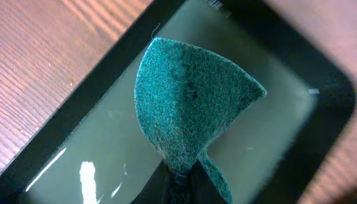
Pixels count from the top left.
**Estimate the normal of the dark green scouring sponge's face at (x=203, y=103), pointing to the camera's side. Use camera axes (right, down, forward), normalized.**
(0.10, -0.18, -0.98)

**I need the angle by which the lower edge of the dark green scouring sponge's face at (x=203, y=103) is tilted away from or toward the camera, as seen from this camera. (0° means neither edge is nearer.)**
10 deg toward

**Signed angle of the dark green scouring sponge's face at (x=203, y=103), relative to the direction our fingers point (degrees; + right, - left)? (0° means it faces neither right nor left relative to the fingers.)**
8

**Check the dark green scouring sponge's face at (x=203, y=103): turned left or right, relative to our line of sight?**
right

